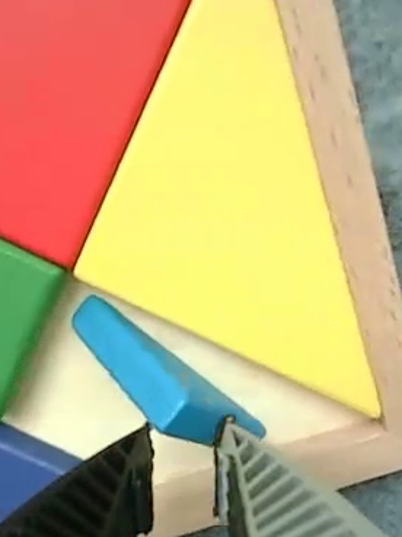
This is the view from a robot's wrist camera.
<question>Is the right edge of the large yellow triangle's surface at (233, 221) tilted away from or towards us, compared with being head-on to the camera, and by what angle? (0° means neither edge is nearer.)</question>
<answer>3 degrees away.</answer>
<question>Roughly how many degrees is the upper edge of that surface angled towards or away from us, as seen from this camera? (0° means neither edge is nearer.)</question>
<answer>7 degrees towards.</answer>
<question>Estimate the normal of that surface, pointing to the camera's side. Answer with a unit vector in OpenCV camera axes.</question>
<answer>[0.00, 0.19, -0.98]</answer>
